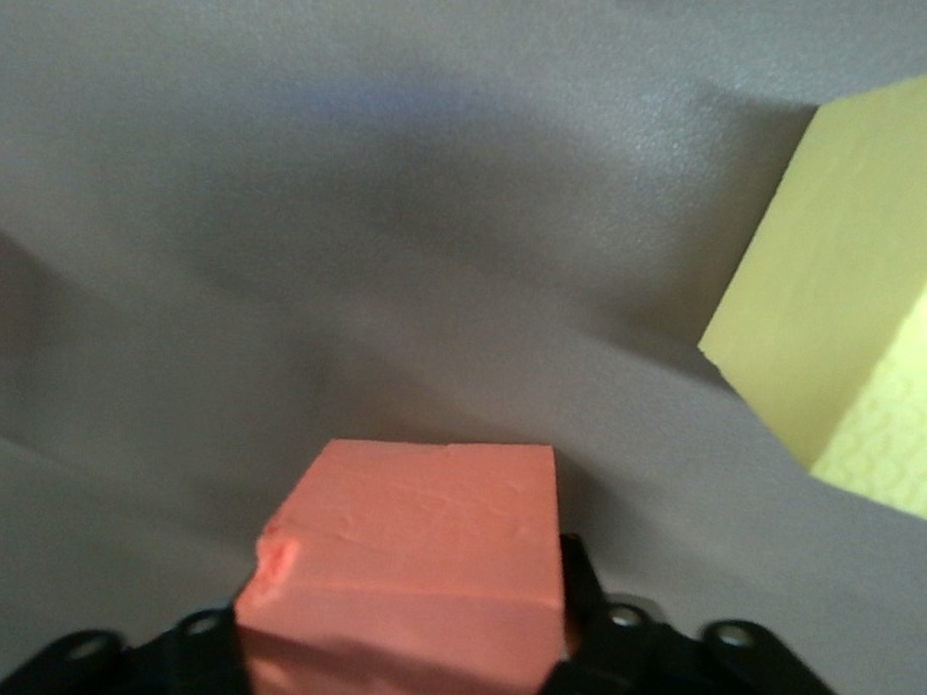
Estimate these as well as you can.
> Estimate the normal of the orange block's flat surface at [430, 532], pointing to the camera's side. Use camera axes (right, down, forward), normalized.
[-0.01, -0.96, -0.29]
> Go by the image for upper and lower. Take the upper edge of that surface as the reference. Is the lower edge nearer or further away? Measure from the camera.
Nearer.
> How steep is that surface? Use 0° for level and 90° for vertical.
90°.
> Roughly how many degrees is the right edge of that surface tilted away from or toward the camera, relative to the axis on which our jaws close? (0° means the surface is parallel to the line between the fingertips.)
0°.
